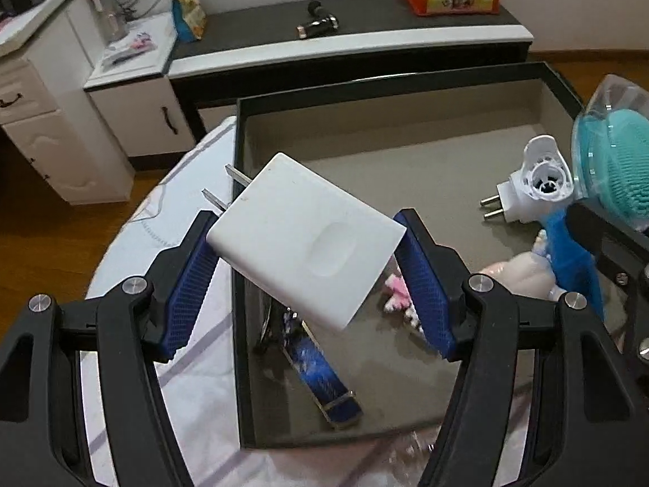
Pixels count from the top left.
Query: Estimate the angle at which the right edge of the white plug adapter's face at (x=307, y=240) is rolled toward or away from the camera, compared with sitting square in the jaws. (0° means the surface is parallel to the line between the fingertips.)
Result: Away by 2 degrees.
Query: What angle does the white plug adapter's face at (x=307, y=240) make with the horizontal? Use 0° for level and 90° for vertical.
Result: 13 degrees.
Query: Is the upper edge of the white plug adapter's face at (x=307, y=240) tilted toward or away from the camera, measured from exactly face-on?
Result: Away.
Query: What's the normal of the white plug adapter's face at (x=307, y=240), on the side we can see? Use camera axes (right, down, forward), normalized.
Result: [0.10, -0.30, -0.95]
